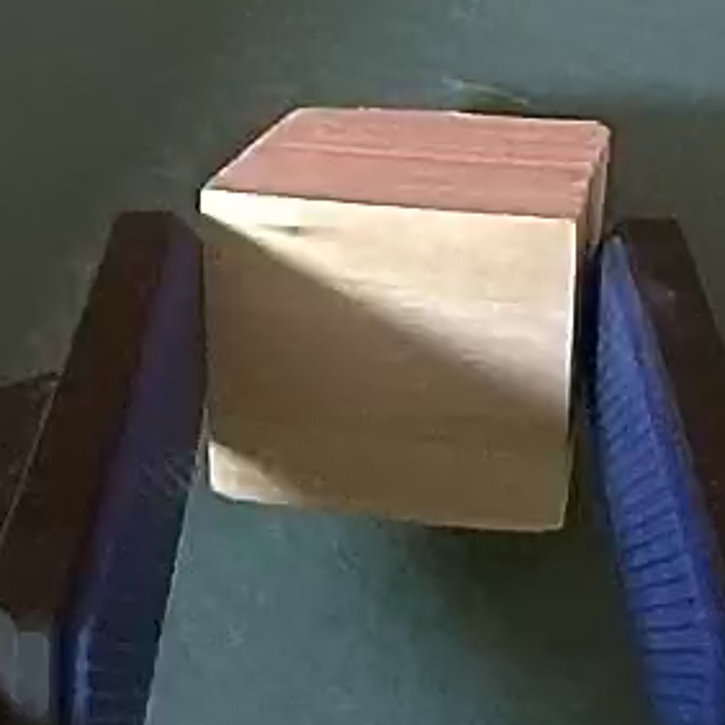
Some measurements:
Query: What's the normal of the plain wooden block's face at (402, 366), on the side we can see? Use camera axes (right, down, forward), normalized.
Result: [-0.18, 0.45, -0.88]
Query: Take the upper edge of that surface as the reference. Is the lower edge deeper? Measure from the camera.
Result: Yes.
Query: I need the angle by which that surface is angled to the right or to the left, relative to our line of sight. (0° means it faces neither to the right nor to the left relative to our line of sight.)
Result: To the left by 10 degrees.
